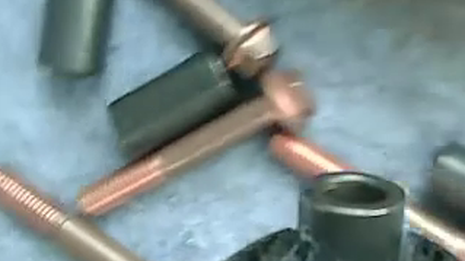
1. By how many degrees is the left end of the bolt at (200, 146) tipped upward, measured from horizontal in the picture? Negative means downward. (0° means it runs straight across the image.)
-28
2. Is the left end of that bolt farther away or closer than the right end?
farther away
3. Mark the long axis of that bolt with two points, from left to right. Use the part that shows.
(81, 209) and (307, 88)
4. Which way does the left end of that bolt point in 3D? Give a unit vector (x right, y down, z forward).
[-0.83, 0.45, 0.32]
